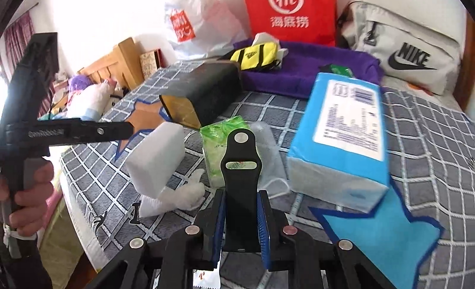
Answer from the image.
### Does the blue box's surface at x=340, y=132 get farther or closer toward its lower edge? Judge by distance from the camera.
Closer.

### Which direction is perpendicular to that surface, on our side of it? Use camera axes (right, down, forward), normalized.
[-0.21, -0.66, -0.72]

